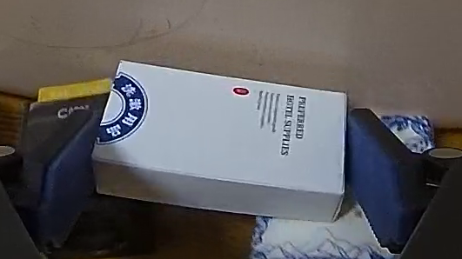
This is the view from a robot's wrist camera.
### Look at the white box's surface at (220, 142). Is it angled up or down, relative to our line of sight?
up

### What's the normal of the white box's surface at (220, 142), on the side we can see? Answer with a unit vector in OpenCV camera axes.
(0.06, -0.50, -0.86)

